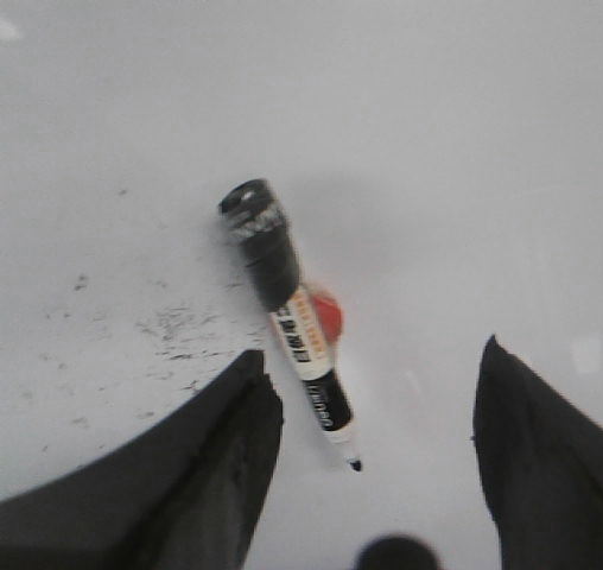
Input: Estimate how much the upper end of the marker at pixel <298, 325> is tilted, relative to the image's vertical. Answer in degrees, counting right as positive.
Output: -22
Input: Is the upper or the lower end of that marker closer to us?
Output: Upper
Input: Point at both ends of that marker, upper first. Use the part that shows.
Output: <240, 184> and <358, 471>
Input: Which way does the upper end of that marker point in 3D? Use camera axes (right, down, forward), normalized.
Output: x=-0.33, y=-0.84, z=-0.44
